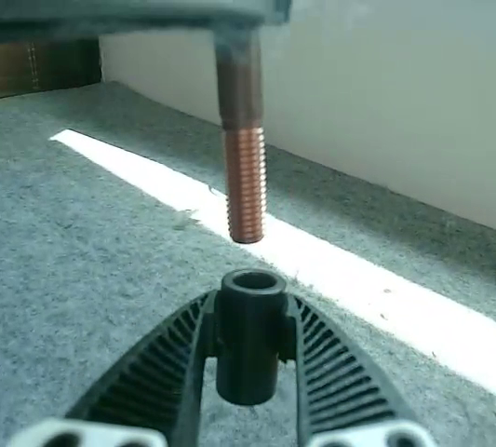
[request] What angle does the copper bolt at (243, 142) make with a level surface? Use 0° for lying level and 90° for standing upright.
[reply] 71 degrees.
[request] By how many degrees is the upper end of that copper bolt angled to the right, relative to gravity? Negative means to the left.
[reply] -7
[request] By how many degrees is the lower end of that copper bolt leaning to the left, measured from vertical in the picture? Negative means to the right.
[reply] -3
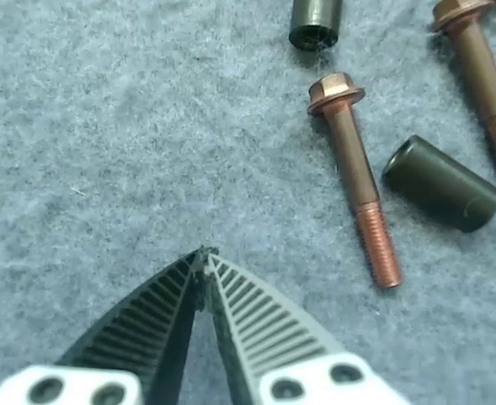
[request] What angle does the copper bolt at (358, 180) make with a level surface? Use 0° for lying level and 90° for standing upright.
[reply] 6 degrees.
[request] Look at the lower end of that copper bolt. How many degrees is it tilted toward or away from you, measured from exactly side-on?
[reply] Away from me by 2 degrees.
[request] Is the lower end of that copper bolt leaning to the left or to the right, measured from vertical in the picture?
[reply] To the right.
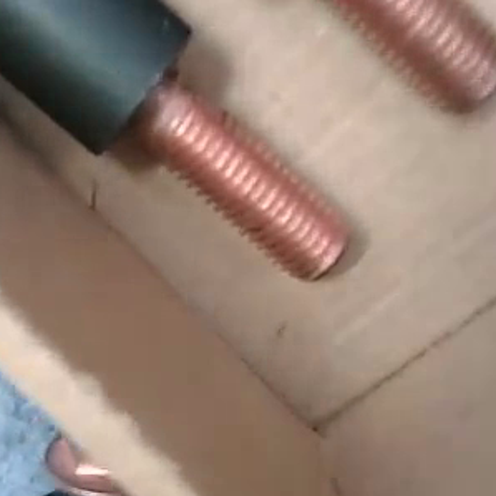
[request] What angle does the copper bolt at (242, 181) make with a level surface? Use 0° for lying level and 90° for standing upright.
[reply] 5 degrees.
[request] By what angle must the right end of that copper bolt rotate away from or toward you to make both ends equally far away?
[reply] Turn it toward me by 14 degrees.
